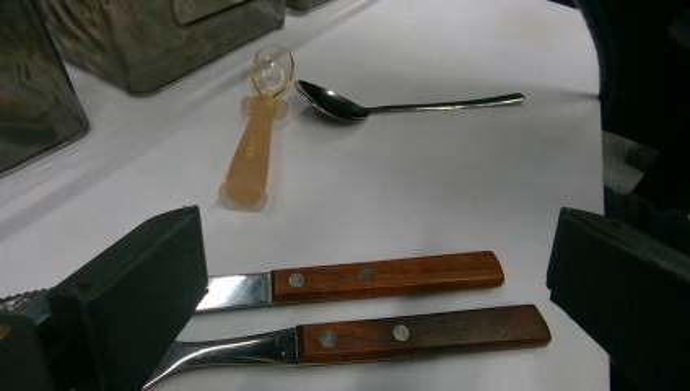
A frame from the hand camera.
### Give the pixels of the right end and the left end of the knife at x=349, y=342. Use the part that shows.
x=547, y=323 and x=147, y=359

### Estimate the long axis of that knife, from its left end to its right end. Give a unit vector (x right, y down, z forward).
[0.99, -0.03, 0.13]

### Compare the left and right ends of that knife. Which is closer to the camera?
the left end

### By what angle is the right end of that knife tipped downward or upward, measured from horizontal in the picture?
upward by 5°

